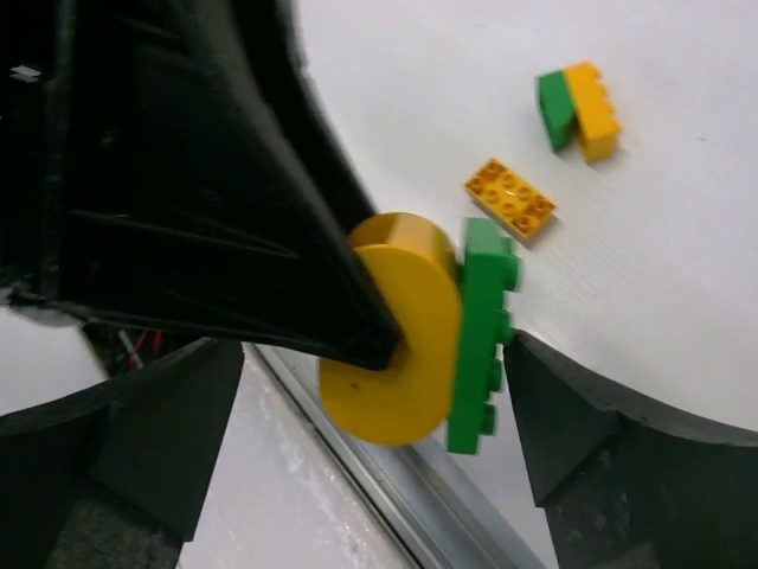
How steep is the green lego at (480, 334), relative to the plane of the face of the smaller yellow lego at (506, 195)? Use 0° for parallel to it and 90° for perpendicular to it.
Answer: 32 degrees.
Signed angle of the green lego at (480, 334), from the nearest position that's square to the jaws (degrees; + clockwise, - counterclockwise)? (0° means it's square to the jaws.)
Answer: 2
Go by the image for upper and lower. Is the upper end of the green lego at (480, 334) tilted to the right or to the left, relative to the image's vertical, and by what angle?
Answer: To the right by 5 degrees.
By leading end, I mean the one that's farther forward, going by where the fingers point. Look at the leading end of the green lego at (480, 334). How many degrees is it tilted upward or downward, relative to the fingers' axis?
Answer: Upward by 57 degrees.
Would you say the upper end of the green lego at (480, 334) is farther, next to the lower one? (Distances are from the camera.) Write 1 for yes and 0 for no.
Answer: 0
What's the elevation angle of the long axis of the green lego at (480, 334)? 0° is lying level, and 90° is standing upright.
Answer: 32 degrees.
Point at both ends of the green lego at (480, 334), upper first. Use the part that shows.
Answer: (491, 219) and (469, 455)
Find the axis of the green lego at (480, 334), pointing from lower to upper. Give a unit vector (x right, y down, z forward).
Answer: (0.02, -0.95, -0.30)
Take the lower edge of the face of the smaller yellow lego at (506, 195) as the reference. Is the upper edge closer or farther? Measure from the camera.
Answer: Farther.
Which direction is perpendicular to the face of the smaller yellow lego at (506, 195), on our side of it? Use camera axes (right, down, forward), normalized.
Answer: (-0.34, -0.28, -0.90)
